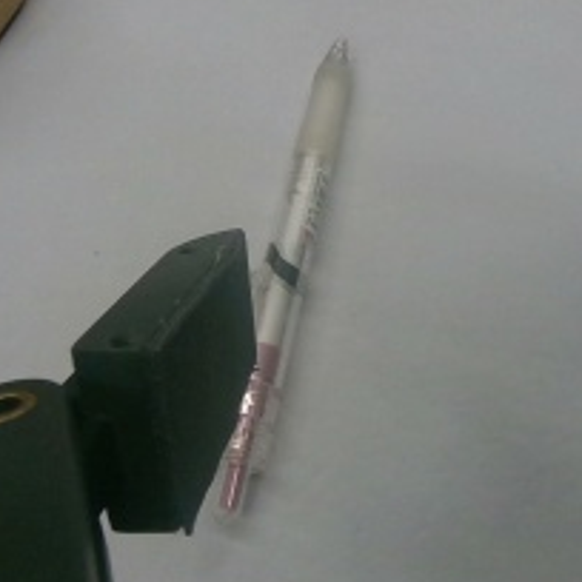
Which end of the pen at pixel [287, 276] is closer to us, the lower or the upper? lower
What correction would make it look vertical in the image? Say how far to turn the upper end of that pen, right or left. turn it 13 deg left
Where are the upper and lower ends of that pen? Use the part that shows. [340, 40] and [233, 521]
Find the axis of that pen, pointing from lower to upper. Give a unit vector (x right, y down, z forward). [0.18, -0.87, 0.46]
